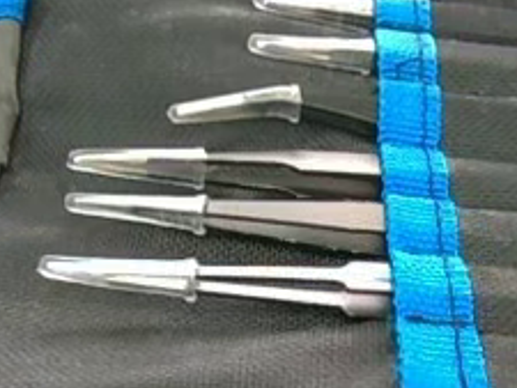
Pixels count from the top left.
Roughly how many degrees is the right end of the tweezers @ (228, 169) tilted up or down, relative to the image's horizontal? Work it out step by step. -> Ends: right (380, 177); left (69, 161)
Result: down by 3 deg
